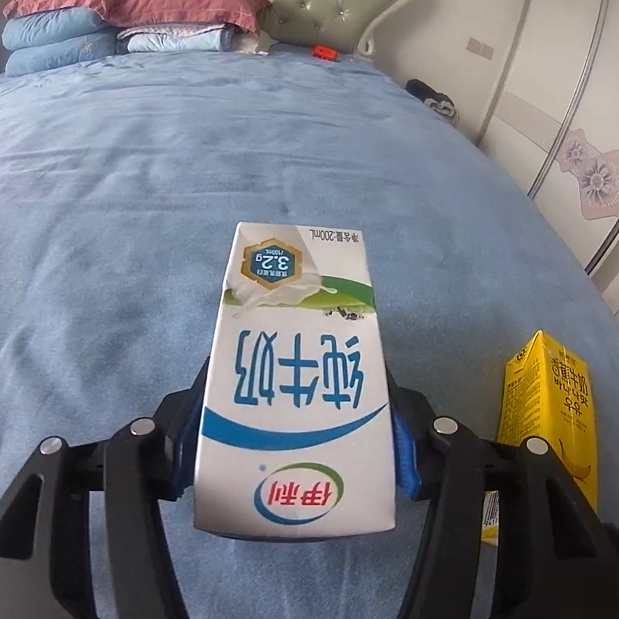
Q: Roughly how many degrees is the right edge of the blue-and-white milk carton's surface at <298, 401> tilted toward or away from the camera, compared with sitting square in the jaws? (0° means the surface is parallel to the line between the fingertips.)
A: away by 5°
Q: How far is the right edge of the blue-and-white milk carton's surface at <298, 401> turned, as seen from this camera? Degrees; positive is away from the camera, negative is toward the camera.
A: 7
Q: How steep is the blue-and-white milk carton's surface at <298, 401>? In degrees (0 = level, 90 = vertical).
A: 5°
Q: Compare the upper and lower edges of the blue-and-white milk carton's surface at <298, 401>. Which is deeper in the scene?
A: upper
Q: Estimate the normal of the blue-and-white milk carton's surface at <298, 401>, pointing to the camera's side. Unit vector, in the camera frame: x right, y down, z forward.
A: x=0.14, y=-0.60, z=-0.78
